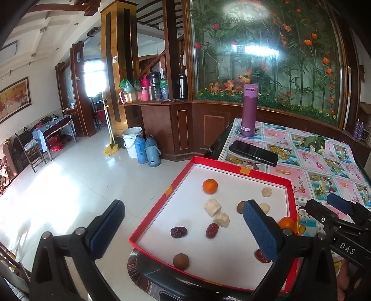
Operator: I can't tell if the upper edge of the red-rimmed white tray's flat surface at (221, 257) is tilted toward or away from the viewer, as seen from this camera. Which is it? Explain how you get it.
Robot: Normal (right, down, forward): x=0.00, y=-0.87, z=-0.50
Result: Away
